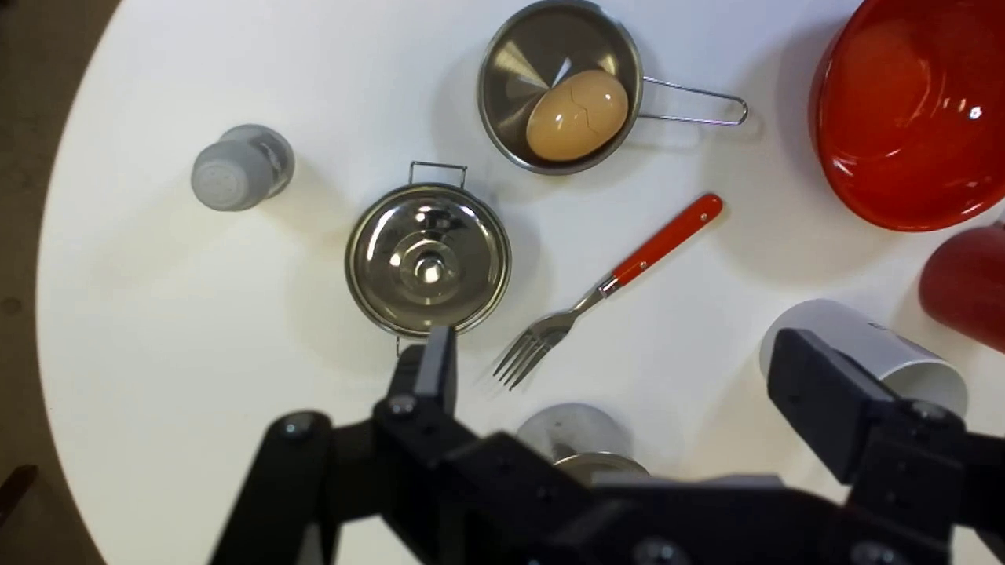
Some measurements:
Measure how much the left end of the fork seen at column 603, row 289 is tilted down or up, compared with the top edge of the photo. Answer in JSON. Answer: {"direction": "down", "degrees": 38}
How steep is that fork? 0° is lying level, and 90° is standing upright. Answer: 5°
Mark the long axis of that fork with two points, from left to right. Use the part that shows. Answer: column 493, row 374 and column 721, row 199
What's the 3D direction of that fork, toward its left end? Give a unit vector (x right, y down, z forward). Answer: (-0.76, 0.62, 0.21)
